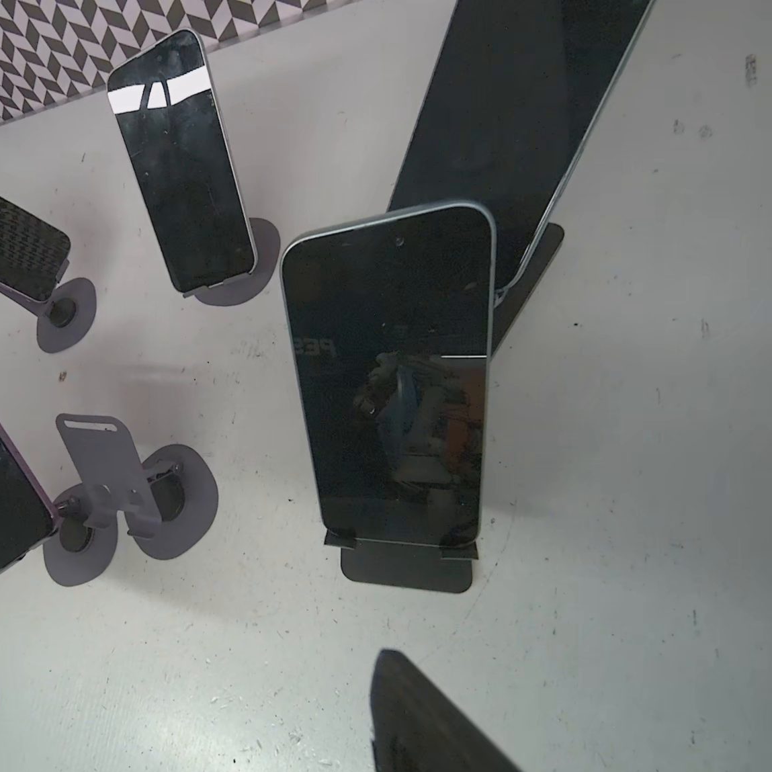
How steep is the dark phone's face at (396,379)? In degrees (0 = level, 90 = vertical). 52 degrees
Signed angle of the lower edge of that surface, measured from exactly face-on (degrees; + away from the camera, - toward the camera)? 29
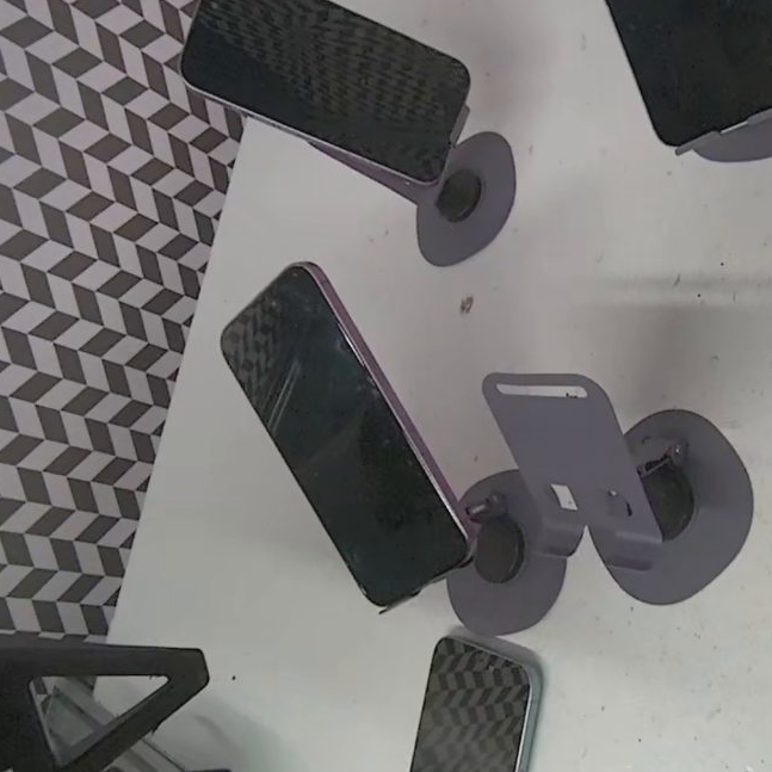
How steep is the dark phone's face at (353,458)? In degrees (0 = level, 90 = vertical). 34 degrees
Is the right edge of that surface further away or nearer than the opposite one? nearer
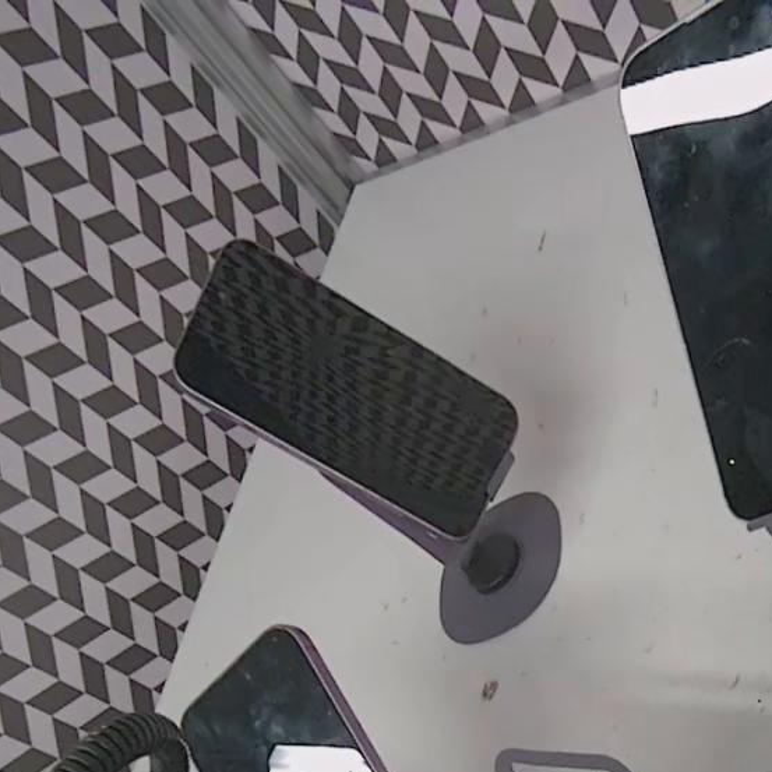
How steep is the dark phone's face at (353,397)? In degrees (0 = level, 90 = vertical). 50 degrees
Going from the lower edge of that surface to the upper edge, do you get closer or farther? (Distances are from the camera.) farther
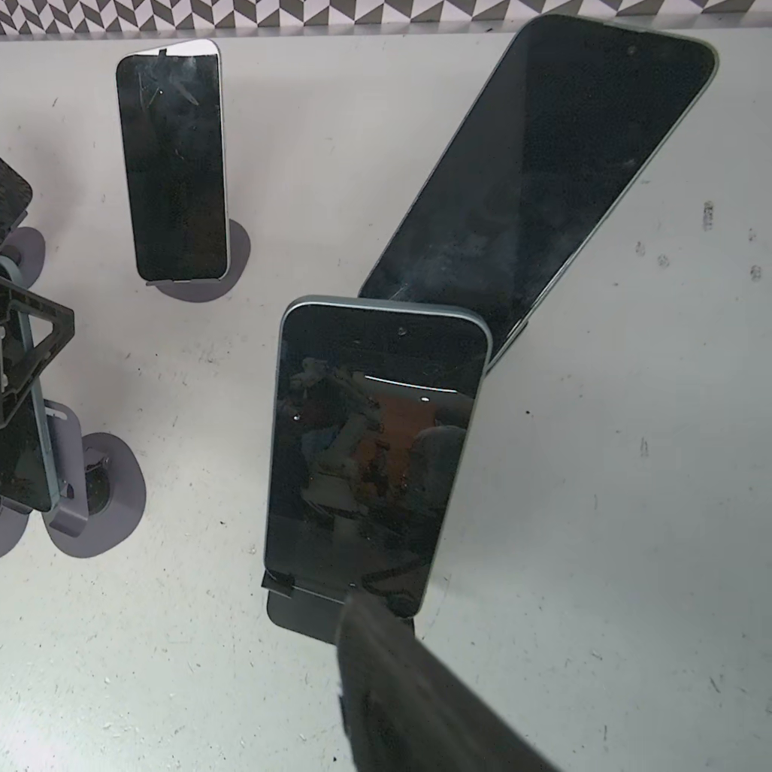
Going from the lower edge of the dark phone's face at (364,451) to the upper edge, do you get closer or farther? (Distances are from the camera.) closer
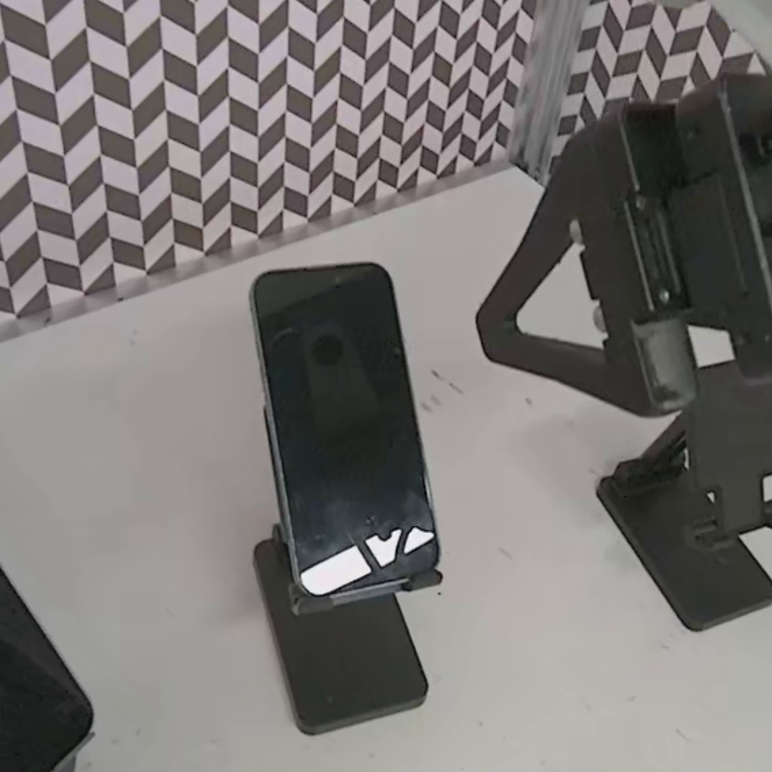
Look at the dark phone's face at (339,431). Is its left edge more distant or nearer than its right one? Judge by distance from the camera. nearer
